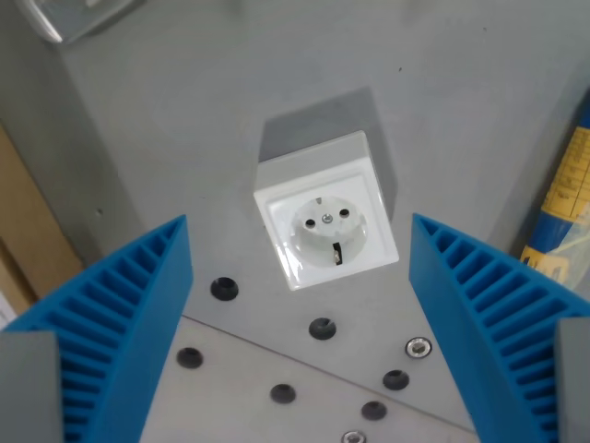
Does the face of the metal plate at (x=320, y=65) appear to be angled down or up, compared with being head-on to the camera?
down
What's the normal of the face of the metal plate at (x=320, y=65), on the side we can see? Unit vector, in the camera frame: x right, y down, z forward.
x=-0.02, y=0.42, z=-0.91
